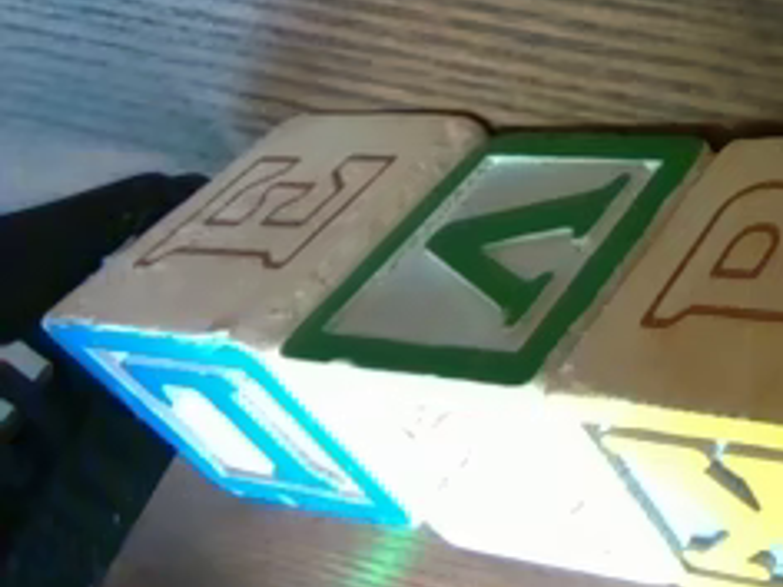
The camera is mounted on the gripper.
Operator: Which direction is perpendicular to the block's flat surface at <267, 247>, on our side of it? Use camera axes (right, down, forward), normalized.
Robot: x=-0.51, y=-0.66, z=-0.55
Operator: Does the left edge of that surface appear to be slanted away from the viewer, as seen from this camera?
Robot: Yes
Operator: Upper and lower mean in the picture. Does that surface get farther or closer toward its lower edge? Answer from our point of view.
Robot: Closer
